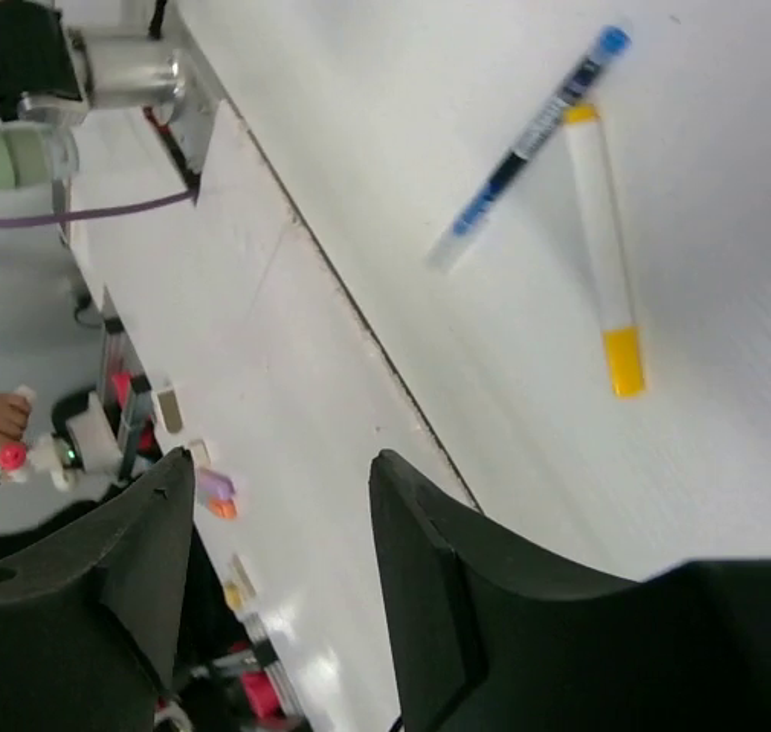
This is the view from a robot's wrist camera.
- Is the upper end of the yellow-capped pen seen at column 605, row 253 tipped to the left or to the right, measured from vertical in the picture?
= left
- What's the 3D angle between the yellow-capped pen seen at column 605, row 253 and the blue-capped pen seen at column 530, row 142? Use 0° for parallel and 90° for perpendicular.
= 60 deg
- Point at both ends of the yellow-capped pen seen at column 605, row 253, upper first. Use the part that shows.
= column 579, row 105 and column 630, row 395
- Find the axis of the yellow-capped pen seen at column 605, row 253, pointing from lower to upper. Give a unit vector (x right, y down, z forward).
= x=-0.22, y=-0.96, z=-0.15
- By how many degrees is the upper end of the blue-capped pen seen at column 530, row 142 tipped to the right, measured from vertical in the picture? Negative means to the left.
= 38
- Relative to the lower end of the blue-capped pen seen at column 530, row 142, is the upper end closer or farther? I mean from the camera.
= closer
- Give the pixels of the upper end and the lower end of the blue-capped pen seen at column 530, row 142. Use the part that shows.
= column 620, row 28 and column 455, row 237
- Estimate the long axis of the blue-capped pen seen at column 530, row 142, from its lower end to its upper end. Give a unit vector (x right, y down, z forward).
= x=0.43, y=-0.49, z=-0.76
